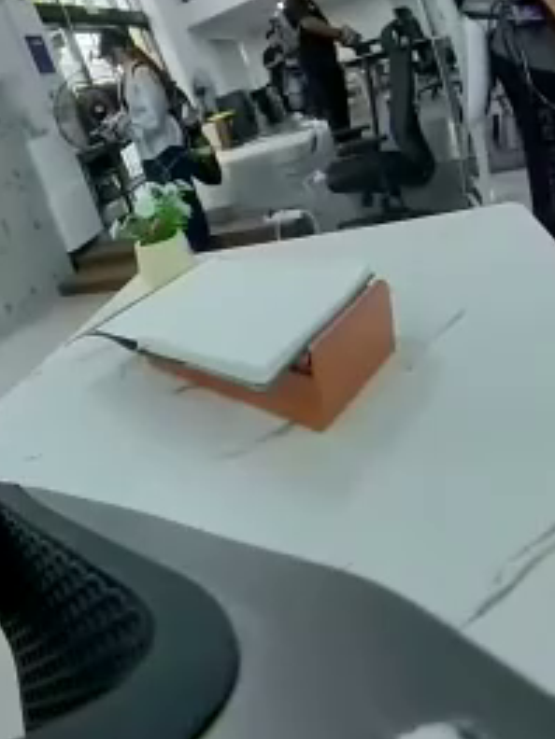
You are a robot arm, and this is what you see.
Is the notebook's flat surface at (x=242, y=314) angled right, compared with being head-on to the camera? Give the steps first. Normal (right, down, forward): x=-0.12, y=-0.84, z=-0.53
Result: No.
